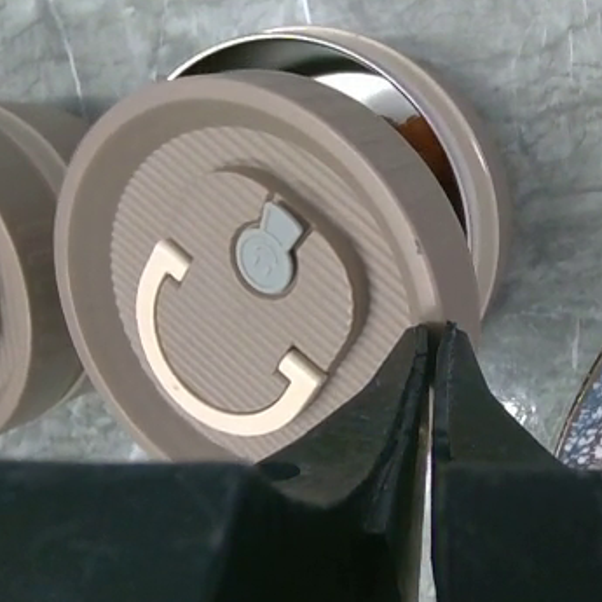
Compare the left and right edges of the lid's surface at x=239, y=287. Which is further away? the left edge
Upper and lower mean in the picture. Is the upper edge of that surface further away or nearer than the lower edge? nearer
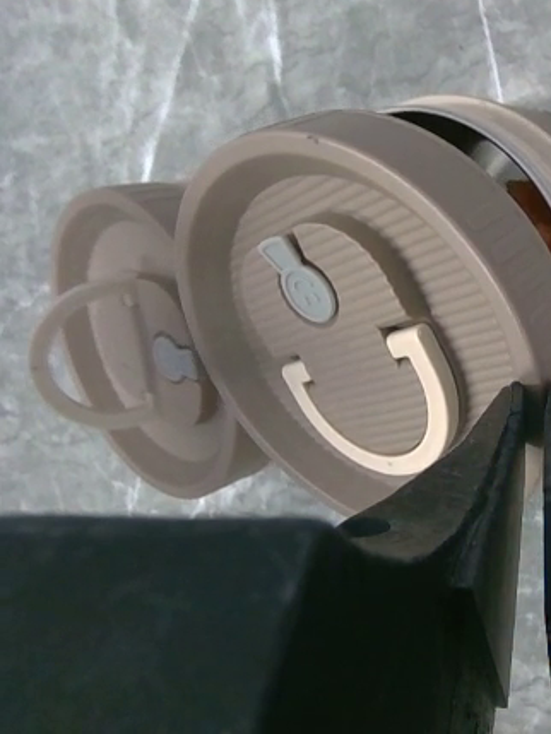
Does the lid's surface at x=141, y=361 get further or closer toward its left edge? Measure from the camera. further
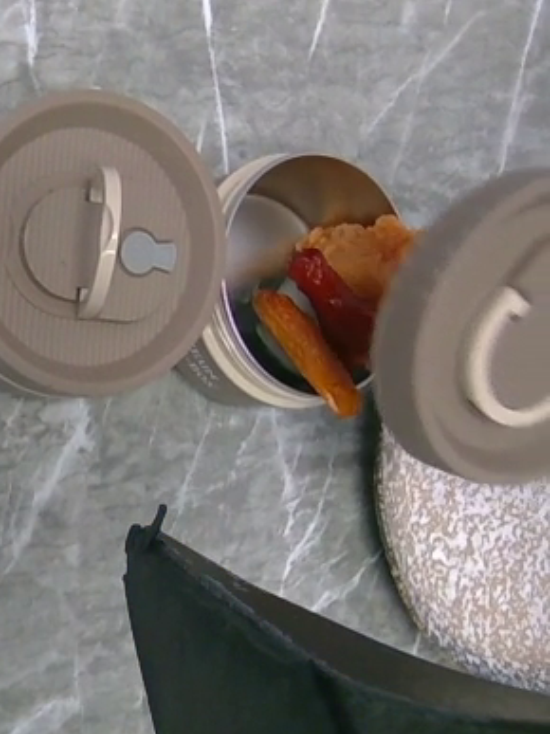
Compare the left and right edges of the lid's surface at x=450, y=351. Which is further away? the right edge
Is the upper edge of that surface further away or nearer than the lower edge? nearer
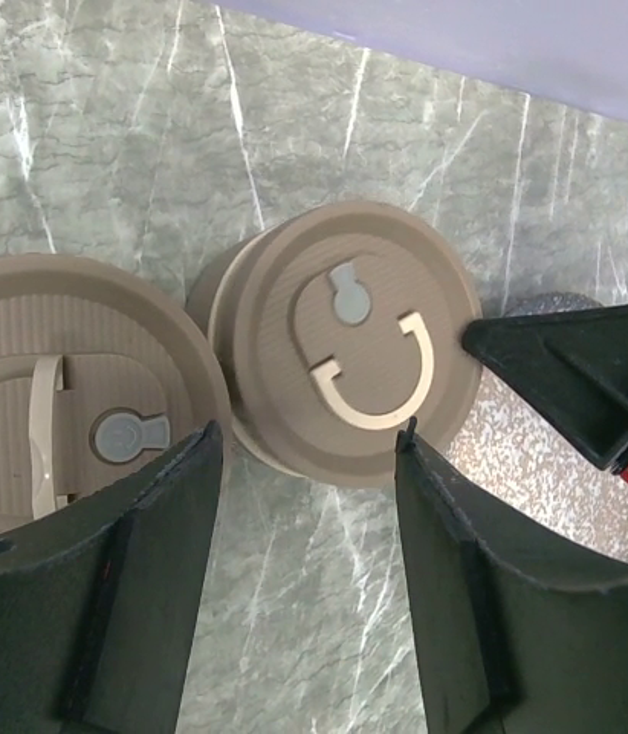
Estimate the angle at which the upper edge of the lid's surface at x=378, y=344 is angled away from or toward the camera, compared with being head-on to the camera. 3° toward the camera
